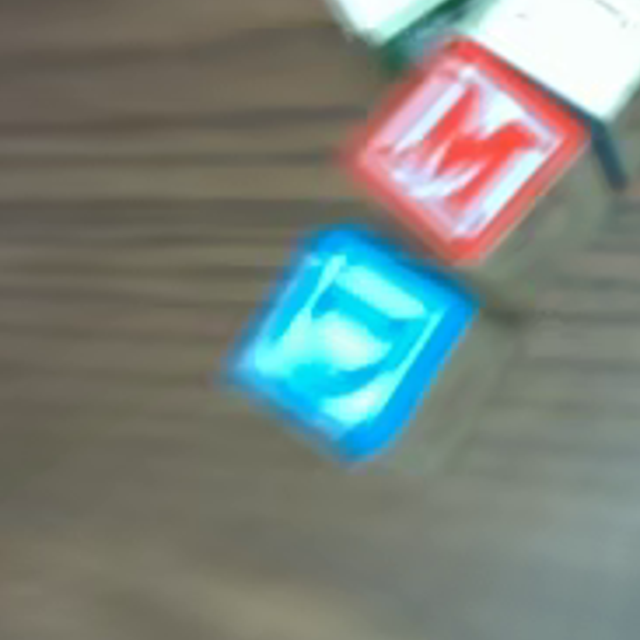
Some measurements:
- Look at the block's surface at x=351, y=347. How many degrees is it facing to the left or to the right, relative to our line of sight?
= 23° left
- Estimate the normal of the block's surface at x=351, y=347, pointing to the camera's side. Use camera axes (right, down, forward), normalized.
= [-0.40, -0.24, -0.89]
